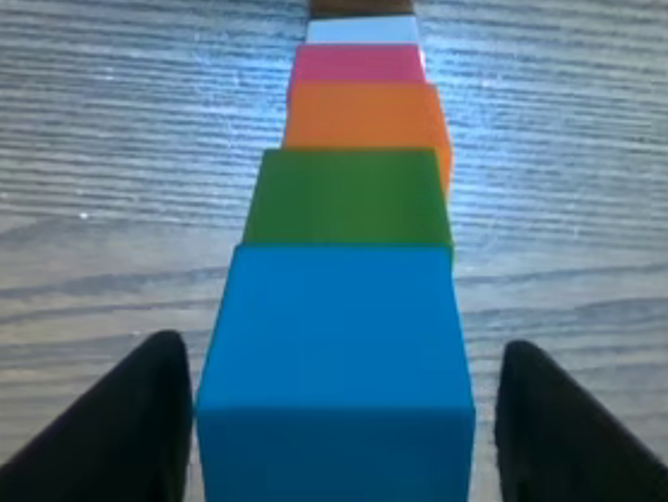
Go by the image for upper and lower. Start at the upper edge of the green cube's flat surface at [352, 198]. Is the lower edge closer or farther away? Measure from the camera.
closer

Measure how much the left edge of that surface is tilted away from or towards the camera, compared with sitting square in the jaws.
away from the camera by 1 deg

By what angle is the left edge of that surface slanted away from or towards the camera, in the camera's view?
0 deg

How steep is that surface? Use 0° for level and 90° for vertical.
83 deg

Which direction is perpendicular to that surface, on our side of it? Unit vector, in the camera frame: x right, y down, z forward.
x=-0.01, y=-0.78, z=-0.63

